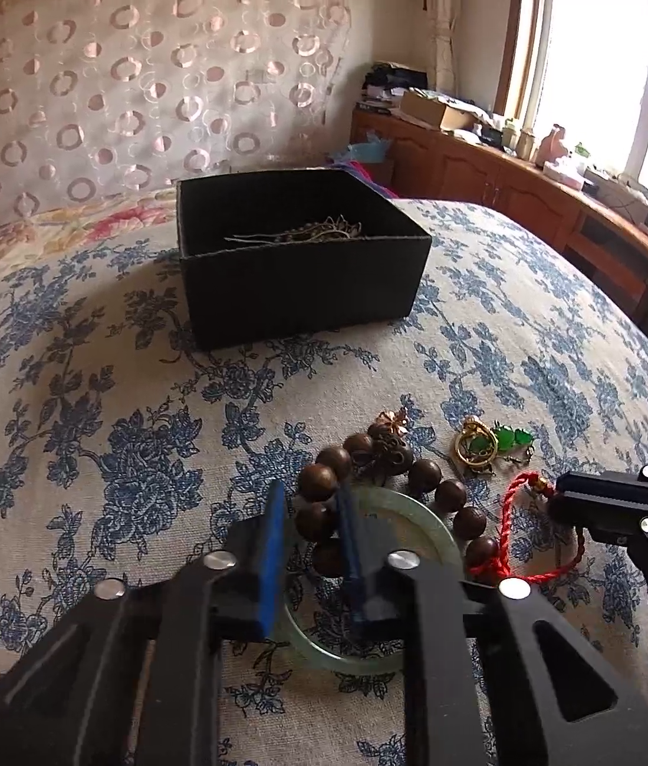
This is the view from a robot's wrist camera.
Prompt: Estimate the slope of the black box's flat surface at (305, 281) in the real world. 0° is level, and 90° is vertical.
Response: 90°

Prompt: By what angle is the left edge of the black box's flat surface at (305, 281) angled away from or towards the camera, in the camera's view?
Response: towards the camera by 21°

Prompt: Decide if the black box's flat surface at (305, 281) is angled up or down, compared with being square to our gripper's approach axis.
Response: down

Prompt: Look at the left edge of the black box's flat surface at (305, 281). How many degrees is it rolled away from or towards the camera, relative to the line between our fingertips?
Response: towards the camera by 18°

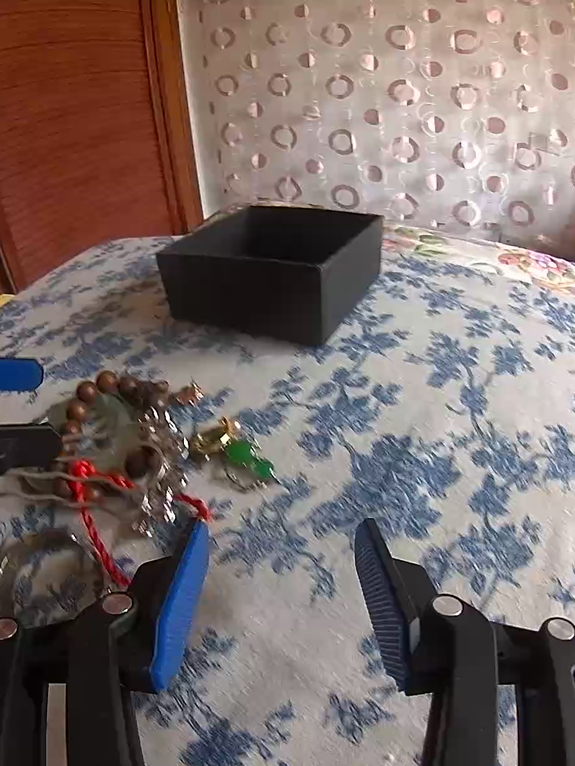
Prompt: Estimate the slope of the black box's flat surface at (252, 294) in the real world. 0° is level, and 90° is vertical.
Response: 90°

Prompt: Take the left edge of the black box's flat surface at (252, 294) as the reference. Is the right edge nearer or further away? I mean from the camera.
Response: nearer

